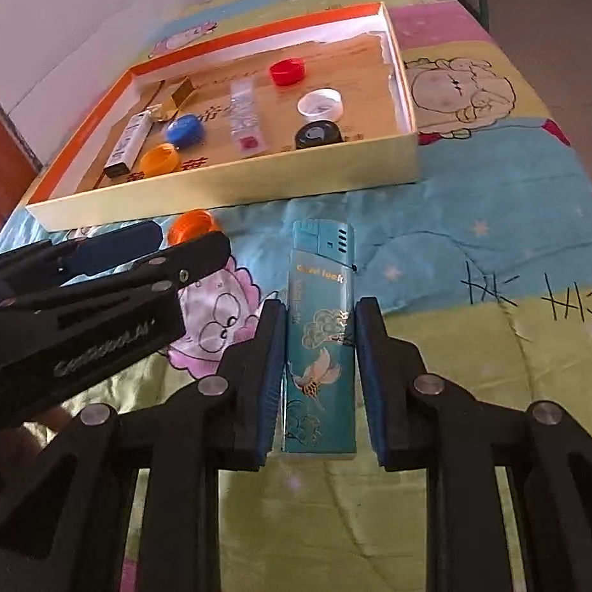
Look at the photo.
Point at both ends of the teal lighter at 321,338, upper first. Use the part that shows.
324,219 and 318,455
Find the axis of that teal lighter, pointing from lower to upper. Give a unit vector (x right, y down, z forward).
x=0.05, y=-0.94, z=0.35
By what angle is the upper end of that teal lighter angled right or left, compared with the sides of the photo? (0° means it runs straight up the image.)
Right by 1°
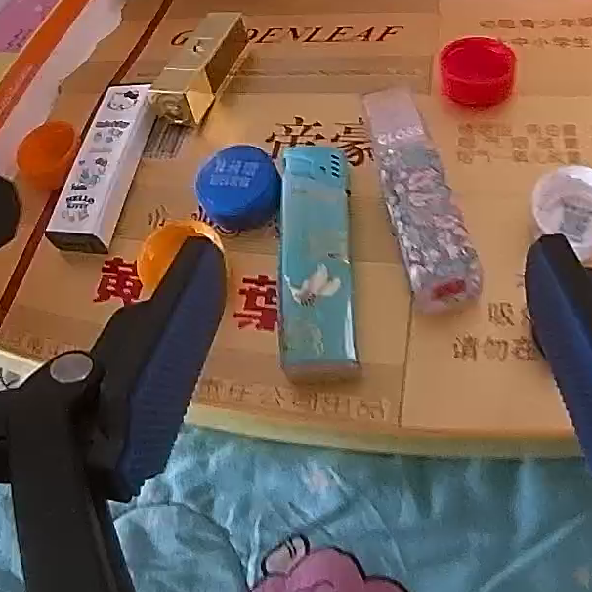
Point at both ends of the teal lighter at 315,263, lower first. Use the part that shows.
318,380 and 314,145
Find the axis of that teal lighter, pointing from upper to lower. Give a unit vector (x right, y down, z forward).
x=-0.01, y=0.89, z=-0.45
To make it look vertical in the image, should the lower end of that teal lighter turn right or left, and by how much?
Turn it left by 1°
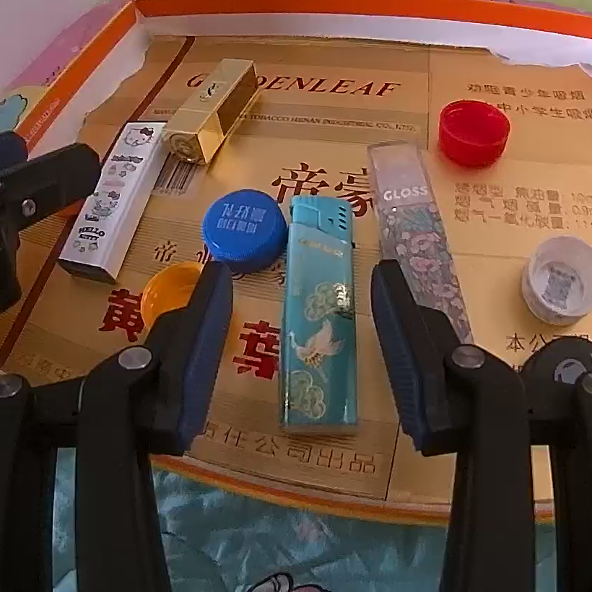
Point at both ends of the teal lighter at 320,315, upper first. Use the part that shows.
324,196 and 315,432
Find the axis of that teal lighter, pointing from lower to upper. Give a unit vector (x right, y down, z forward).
x=0.06, y=-0.91, z=0.40
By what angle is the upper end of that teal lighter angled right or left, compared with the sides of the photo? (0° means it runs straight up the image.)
Right by 2°
